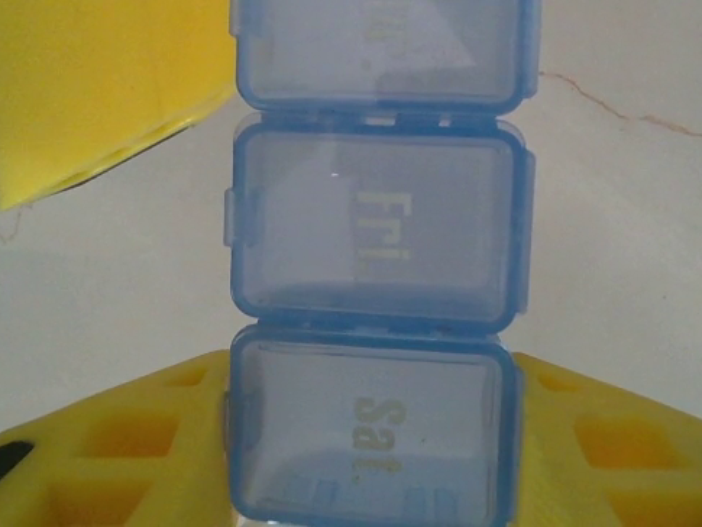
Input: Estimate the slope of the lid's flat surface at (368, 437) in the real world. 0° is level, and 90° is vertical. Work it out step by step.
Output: Normal (right, down, forward): x=-0.14, y=0.18, z=-0.97
Up: x=-0.42, y=-0.05, z=-0.90
Result: 22°
